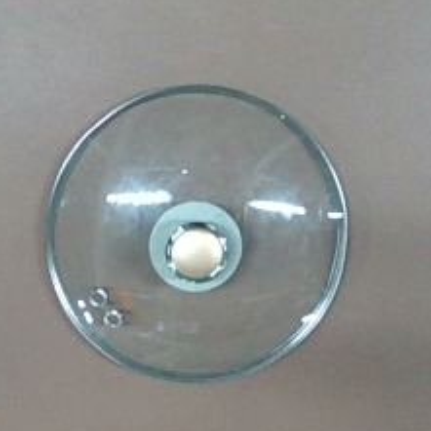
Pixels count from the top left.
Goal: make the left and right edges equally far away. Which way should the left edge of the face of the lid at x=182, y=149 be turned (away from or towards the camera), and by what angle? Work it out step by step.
Normal (right, down, forward): (0.08, 0.11, -0.99)
Result: turn it away from the camera by 2 degrees
